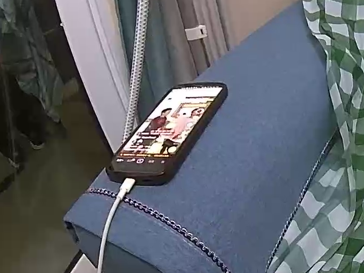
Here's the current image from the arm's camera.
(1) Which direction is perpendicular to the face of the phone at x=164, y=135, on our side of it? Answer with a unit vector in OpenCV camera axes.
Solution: (-0.27, -0.81, -0.52)
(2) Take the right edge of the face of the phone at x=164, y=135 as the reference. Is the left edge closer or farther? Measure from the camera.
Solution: Farther.
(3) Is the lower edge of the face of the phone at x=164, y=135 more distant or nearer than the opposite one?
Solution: Nearer.
